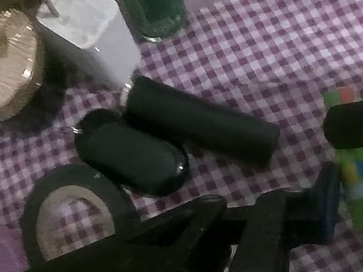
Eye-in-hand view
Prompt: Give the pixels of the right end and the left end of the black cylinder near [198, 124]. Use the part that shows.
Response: [275, 149] and [123, 96]

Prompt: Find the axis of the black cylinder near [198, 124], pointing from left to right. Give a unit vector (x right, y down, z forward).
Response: (0.91, 0.30, -0.28)

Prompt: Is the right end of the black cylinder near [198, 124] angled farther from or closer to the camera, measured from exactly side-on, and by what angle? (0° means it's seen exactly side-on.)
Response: Closer by 15 degrees.

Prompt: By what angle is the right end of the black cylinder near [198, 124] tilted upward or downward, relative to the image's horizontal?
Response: Down by 19 degrees.

